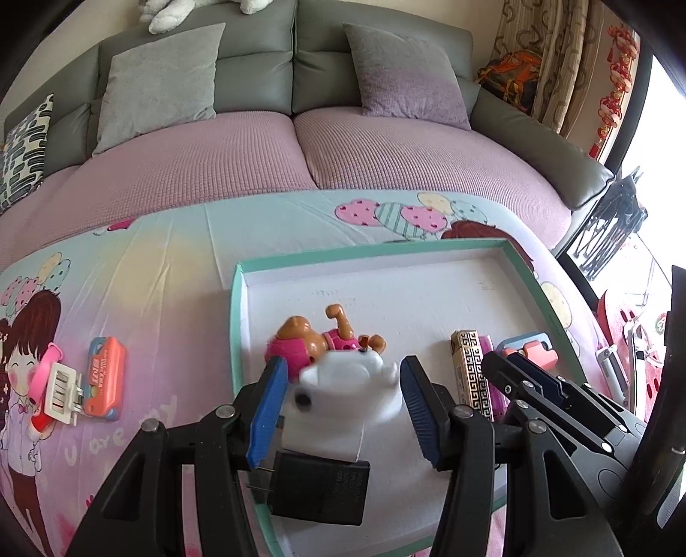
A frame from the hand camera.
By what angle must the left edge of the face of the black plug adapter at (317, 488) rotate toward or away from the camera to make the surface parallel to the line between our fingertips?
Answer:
turn it 12° away from the camera
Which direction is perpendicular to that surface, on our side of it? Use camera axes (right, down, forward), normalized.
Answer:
x=0.22, y=-0.55, z=-0.81
